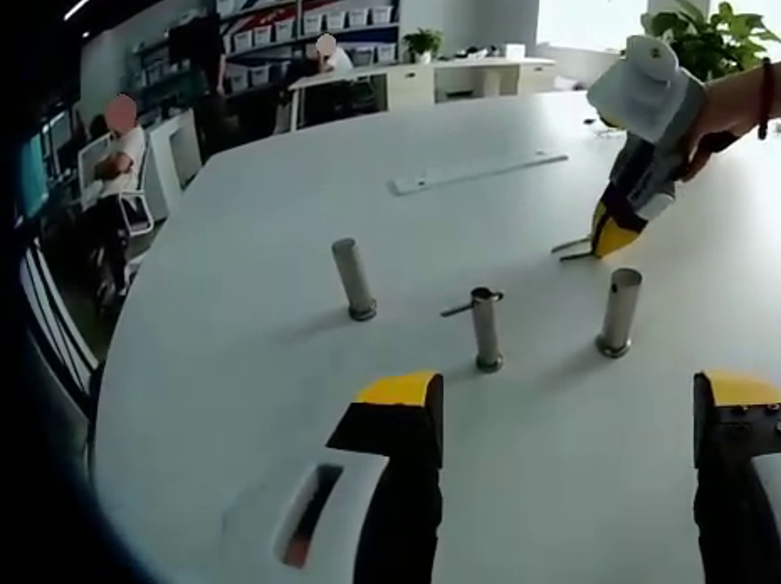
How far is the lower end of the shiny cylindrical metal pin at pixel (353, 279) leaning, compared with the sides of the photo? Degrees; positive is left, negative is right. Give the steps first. Ends: lower (366, 319); upper (342, 239)
Result: -17
